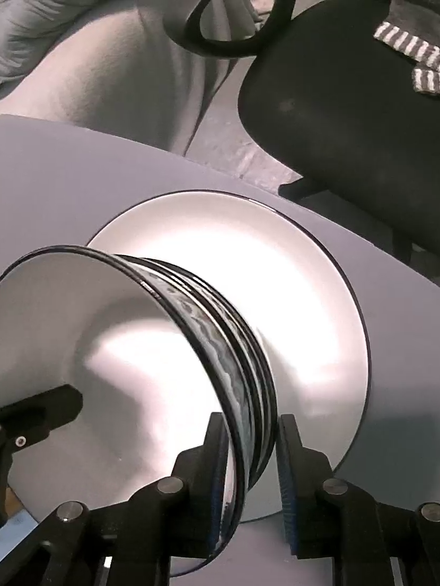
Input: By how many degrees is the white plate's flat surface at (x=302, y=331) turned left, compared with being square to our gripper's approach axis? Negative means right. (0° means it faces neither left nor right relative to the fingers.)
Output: 11
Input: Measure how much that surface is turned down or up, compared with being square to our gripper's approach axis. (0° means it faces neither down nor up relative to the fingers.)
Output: up by 11°
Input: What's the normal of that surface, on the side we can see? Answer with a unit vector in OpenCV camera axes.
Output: (-0.27, -0.08, -0.96)
